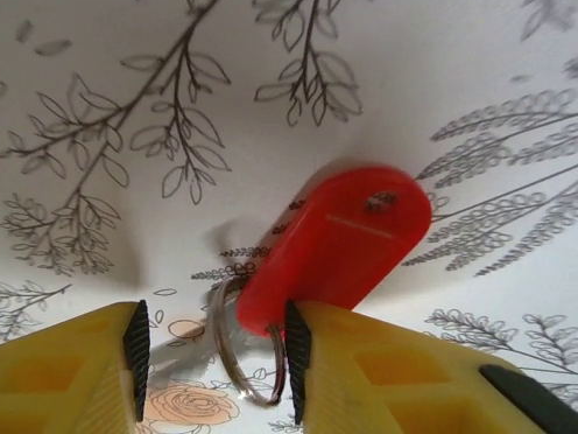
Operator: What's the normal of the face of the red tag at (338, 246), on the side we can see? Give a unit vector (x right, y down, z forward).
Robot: x=0.02, y=0.67, z=-0.74
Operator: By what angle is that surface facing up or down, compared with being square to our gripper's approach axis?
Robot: down by 9°
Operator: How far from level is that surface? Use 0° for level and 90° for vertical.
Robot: 4°
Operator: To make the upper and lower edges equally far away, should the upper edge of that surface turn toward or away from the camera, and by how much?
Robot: turn it away from the camera by 46°
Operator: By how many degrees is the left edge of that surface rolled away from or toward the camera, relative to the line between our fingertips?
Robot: away by 7°
